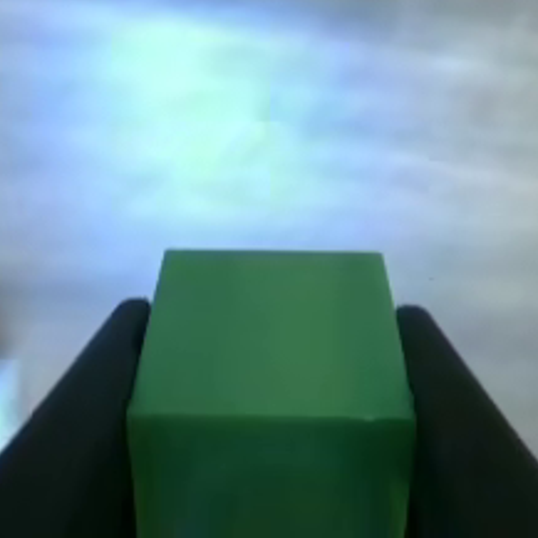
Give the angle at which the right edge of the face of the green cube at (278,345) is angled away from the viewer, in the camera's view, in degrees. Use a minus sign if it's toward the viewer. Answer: 3
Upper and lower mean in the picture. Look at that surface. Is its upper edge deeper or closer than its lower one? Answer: Deeper.
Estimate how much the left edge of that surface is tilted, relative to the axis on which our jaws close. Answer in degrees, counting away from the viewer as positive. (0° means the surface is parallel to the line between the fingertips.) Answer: 0
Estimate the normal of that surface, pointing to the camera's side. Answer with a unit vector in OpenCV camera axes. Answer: (0.03, -0.75, -0.66)
